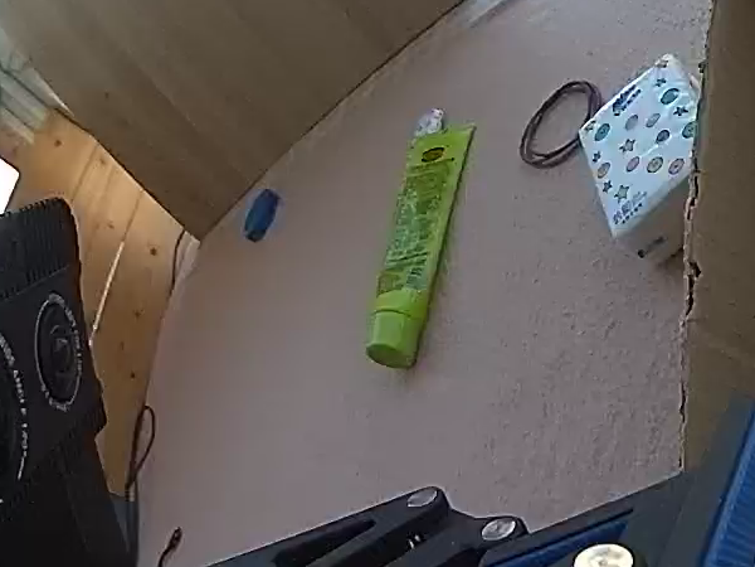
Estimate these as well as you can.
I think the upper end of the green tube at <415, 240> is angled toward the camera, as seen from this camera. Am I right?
no
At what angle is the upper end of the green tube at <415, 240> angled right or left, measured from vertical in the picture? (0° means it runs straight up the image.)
13° right
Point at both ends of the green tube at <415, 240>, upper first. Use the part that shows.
<448, 115> and <390, 366>
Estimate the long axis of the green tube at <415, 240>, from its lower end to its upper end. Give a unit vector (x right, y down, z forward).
x=0.21, y=-0.82, z=0.53
